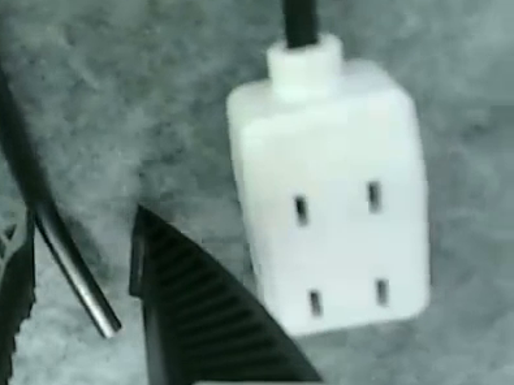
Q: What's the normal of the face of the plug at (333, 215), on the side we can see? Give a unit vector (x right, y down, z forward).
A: [0.22, 0.48, -0.85]
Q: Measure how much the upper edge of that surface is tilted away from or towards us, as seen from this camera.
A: 32 deg towards
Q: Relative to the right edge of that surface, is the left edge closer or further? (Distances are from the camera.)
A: Closer
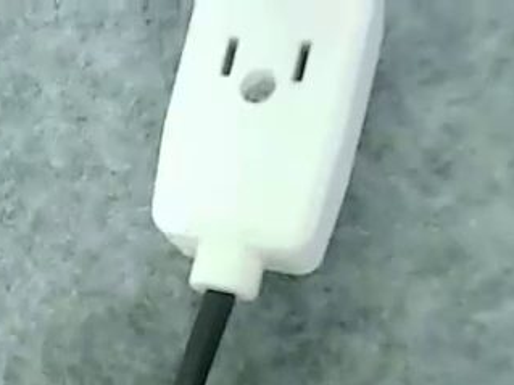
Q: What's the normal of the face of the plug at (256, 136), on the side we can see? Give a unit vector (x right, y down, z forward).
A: [-0.20, -0.32, -0.92]
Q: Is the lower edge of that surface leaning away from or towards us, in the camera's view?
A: Towards
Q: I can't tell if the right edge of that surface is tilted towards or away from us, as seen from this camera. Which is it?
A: Towards
